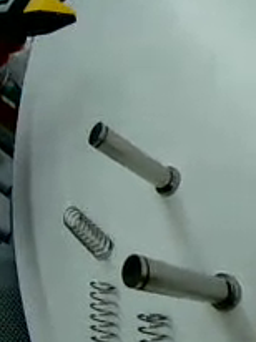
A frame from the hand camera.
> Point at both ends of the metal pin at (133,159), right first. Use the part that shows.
(177,187) and (91,129)
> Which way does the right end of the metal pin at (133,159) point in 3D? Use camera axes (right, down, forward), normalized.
[0.70, 0.39, 0.60]
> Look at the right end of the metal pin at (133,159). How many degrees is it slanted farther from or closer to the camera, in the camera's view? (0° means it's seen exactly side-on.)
38° farther from the camera
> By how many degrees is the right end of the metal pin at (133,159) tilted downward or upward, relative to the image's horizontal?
34° downward
